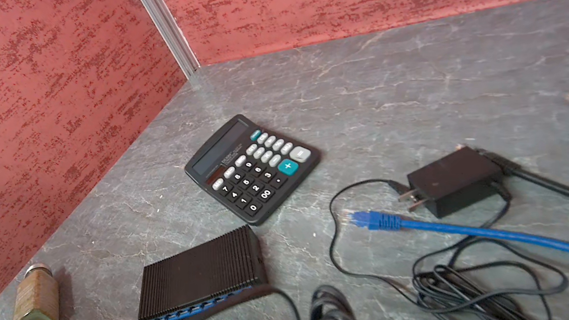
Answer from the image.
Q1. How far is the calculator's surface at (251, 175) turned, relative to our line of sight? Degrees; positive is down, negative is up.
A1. -42

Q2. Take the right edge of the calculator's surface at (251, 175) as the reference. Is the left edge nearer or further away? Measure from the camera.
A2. further away

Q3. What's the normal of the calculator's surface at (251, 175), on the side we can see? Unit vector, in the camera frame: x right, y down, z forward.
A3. [-0.26, -0.66, -0.70]

